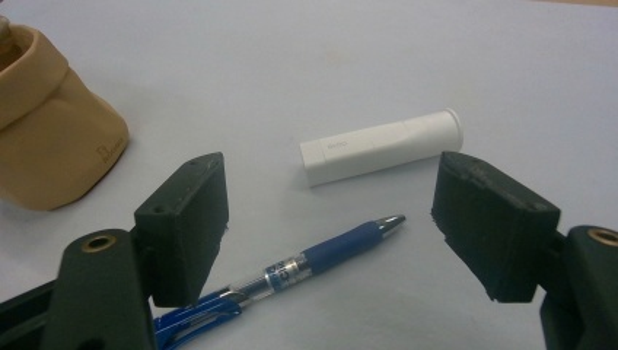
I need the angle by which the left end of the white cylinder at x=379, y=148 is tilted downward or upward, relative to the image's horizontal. down by 15 deg
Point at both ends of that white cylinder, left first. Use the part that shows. x=305, y=167 and x=460, y=127
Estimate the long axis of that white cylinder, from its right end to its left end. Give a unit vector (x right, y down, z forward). (-0.97, 0.25, -0.01)
